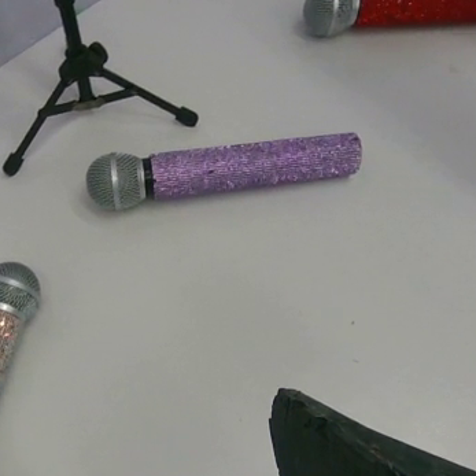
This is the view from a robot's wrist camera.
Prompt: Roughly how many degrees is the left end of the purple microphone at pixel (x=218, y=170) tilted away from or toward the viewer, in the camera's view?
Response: Toward the viewer by 12 degrees.

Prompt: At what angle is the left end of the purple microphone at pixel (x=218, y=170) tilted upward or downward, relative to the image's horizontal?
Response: Downward by 6 degrees.

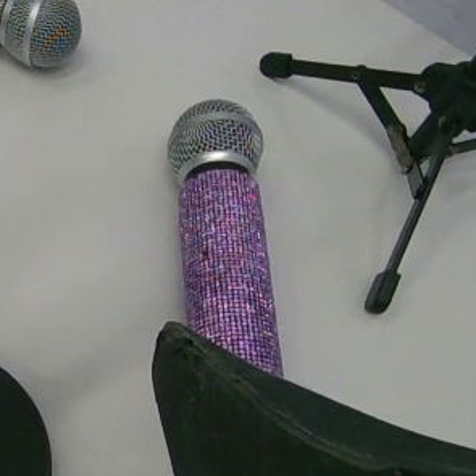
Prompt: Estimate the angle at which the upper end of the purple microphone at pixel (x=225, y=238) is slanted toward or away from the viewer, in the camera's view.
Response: Away from the viewer by 34 degrees.

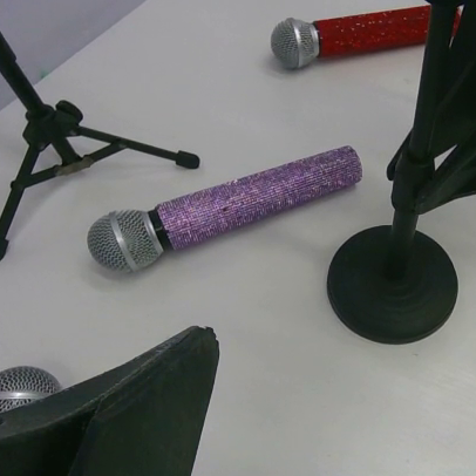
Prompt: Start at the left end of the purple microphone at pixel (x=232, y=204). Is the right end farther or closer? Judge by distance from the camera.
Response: Farther.

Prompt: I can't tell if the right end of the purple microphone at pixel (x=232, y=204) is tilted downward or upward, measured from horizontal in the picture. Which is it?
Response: Upward.

